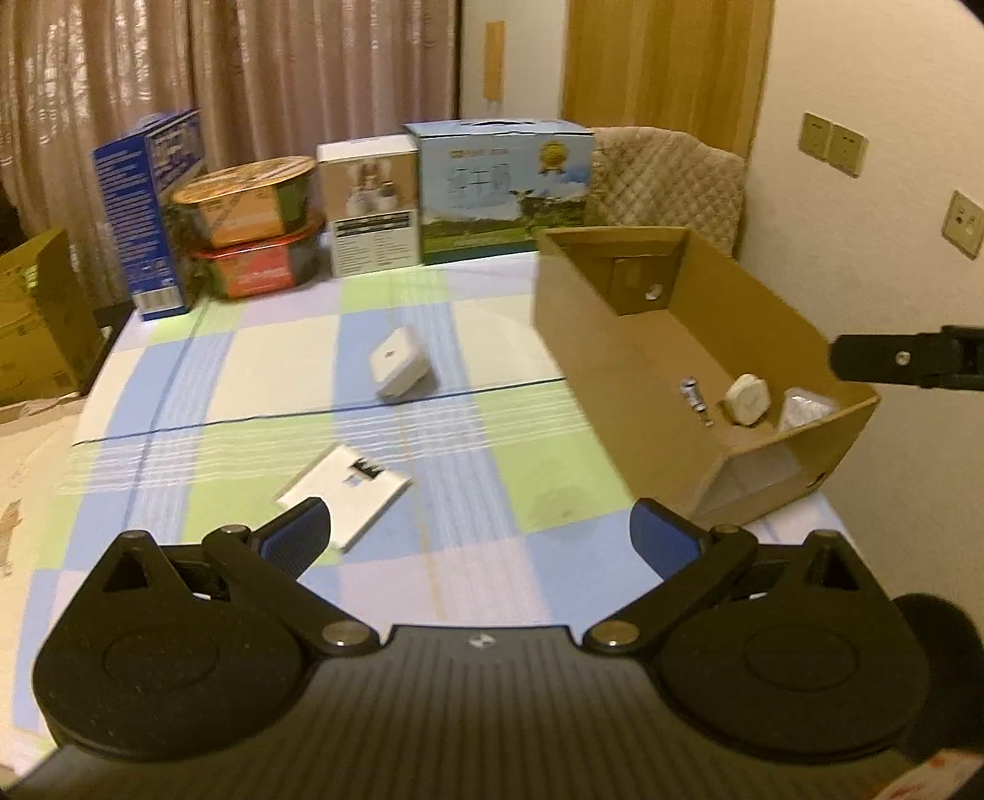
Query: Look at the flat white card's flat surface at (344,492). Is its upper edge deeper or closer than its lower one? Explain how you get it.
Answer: Normal (right, down, forward): [0.04, -0.74, -0.67]
Result: Deeper.
